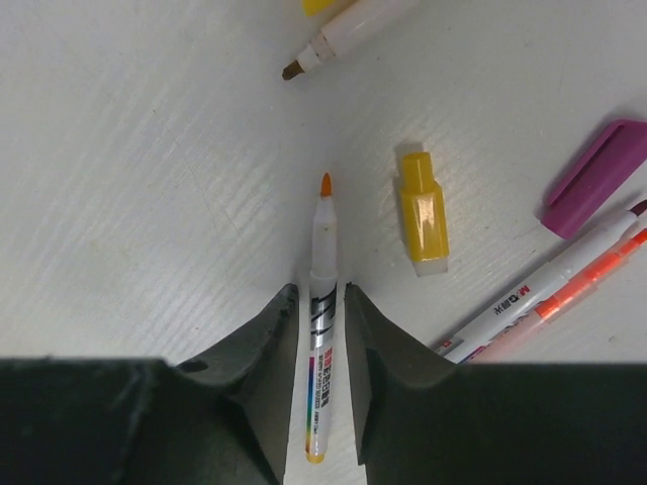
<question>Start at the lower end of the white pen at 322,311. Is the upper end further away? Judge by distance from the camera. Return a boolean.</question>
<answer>False</answer>
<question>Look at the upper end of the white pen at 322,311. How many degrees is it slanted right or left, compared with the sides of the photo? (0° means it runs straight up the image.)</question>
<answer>Right by 2°.</answer>
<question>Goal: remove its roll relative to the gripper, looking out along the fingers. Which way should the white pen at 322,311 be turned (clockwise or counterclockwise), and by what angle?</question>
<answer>Turn it counterclockwise by 2°.</answer>
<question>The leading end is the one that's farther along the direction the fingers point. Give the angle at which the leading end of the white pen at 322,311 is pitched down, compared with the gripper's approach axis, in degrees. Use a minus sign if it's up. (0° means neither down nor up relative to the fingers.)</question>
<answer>-62</answer>
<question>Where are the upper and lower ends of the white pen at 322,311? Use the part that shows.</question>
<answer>327,174 and 316,463</answer>
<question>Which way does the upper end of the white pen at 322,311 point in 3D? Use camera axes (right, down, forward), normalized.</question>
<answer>x=0.04, y=-0.93, z=-0.37</answer>
